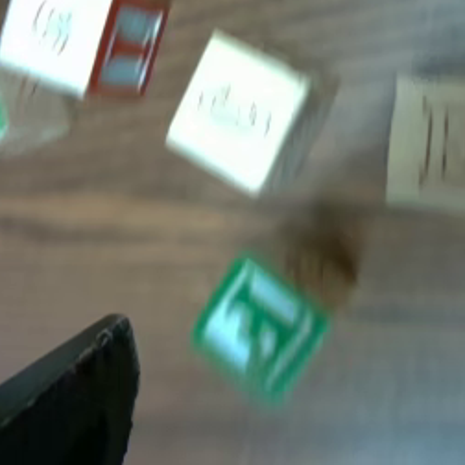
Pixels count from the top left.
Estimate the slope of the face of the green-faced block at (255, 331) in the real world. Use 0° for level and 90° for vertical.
1 deg
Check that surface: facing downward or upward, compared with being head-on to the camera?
down
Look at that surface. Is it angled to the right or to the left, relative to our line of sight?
left
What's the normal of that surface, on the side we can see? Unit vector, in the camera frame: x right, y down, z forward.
[-0.37, 0.19, -0.91]
